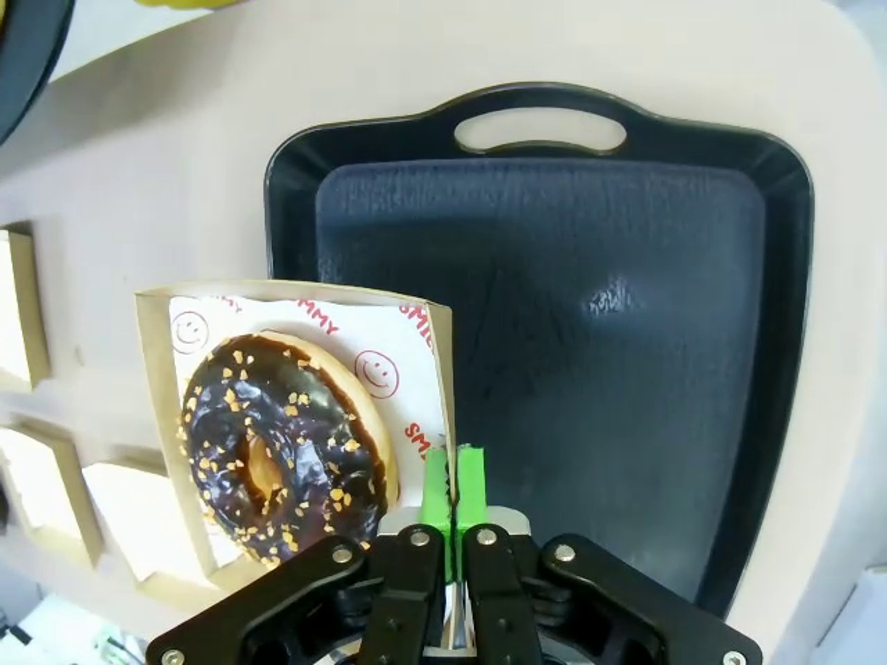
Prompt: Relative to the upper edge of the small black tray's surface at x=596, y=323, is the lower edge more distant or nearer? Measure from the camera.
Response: more distant

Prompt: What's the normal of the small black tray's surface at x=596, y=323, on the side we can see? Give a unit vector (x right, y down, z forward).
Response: x=-0.18, y=0.22, z=-0.96

